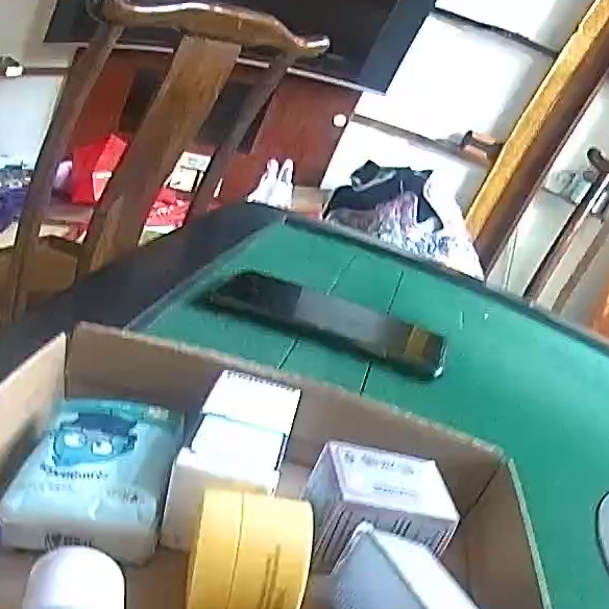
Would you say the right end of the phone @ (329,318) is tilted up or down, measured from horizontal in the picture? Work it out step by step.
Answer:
Ends: right (445,361); left (212,282)
Result: Down.
